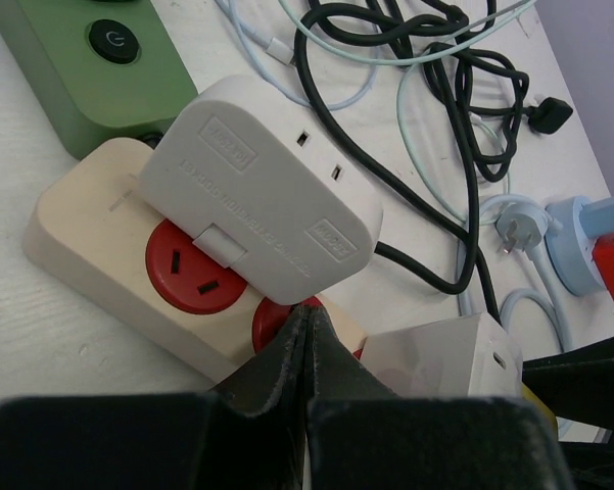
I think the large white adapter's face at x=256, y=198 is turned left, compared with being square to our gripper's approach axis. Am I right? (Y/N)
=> Y
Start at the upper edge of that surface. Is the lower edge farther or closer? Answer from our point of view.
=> farther
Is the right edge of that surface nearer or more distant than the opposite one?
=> nearer
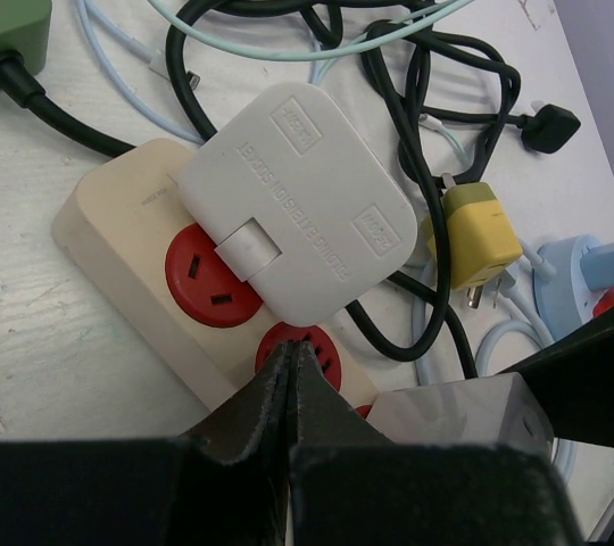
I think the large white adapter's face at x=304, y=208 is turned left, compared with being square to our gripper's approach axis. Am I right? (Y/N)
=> Y
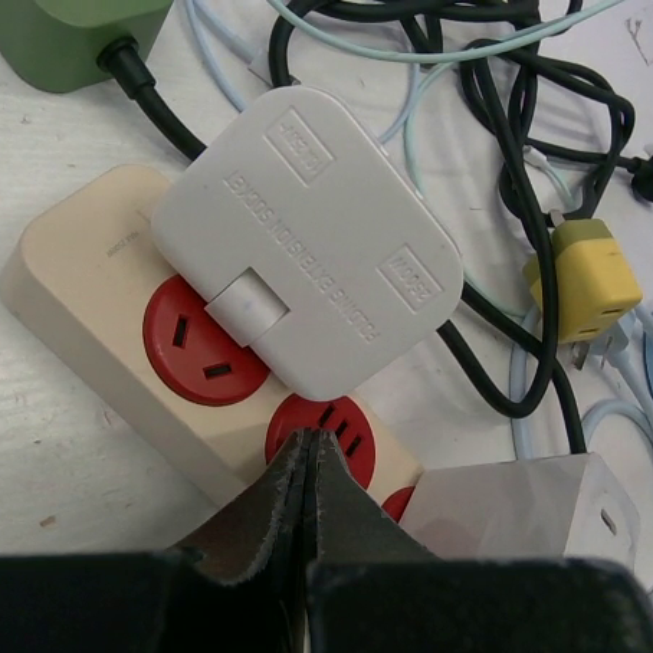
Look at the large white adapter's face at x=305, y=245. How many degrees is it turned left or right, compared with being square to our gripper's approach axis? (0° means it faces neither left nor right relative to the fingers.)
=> left by 7°
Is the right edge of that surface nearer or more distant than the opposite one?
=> nearer
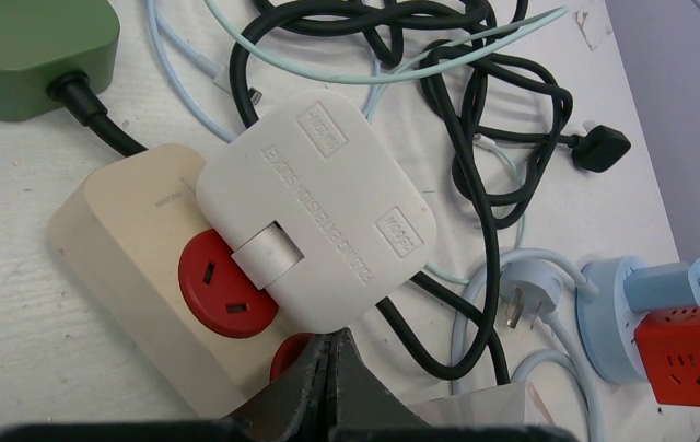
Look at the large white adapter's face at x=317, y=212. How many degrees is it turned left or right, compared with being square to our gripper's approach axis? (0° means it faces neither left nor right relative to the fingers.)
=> right by 1°
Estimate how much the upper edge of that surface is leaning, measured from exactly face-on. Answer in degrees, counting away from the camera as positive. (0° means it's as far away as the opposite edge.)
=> -4
